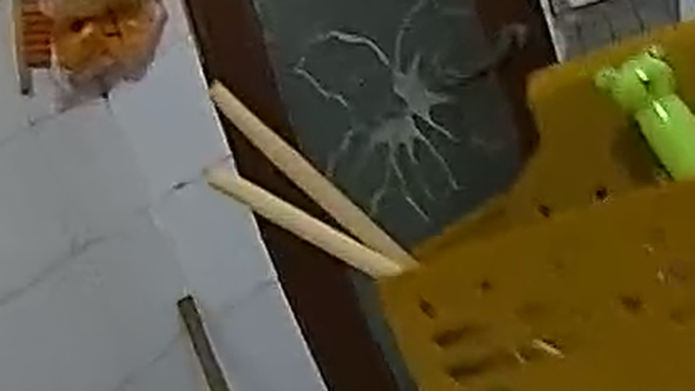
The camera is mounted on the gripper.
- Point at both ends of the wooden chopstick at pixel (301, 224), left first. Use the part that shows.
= (206, 171) and (397, 278)
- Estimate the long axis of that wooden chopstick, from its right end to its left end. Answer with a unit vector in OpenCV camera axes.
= (-0.86, -0.50, -0.02)
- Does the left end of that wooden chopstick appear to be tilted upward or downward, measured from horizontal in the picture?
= Upward
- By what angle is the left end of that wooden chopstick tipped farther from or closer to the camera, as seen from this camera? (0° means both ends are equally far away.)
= 0 degrees
